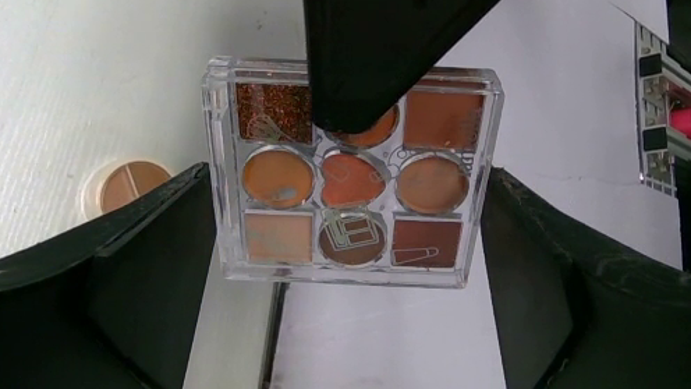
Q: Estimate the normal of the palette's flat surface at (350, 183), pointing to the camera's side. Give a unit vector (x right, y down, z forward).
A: x=-0.02, y=0.60, z=-0.80
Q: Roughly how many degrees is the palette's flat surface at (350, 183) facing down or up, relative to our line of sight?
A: Down by 36 degrees
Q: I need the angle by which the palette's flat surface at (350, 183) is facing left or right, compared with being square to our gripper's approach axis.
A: Right by 1 degree
